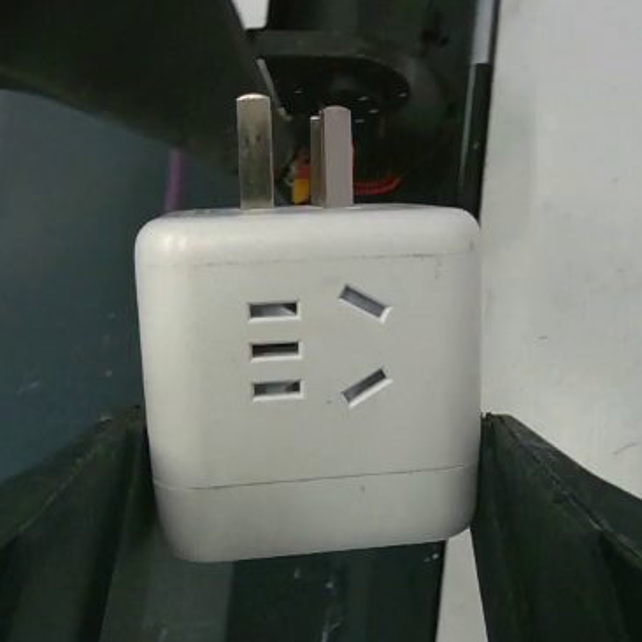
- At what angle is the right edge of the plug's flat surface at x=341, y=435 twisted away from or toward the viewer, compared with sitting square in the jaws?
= 8° away from the viewer
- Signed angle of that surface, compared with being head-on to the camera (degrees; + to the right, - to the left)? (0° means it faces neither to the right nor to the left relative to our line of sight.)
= 9
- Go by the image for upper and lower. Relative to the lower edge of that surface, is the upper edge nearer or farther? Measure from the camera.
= nearer
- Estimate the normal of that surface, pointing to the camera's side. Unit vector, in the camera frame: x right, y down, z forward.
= [0.13, 0.15, -0.98]
